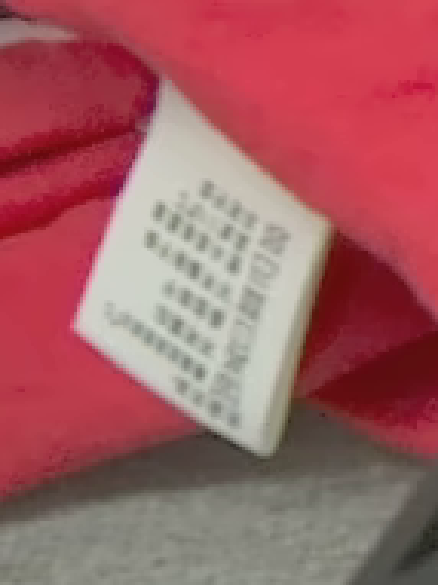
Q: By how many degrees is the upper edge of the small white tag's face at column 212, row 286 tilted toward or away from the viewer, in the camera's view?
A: 5° away from the viewer
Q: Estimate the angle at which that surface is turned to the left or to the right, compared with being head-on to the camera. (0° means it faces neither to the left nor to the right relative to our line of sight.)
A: 44° to the left
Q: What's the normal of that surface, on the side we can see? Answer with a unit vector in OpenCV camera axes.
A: x=-0.69, y=-0.06, z=-0.72
